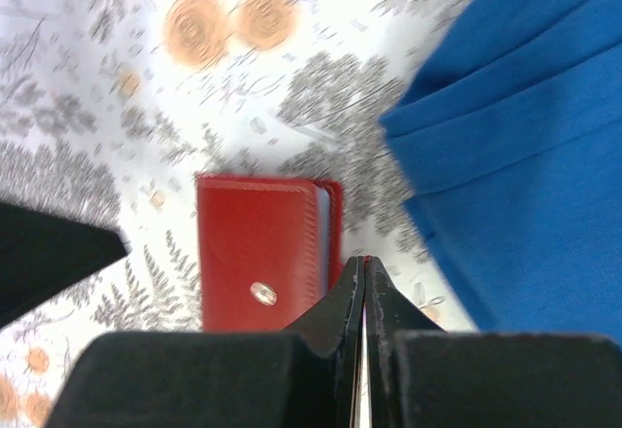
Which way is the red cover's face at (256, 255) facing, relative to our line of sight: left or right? Left.
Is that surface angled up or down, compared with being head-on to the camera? Down.
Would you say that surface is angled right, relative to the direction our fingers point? No.
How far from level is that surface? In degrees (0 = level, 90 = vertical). 2 degrees.
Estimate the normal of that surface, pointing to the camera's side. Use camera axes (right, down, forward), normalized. (-0.39, 0.17, -0.90)
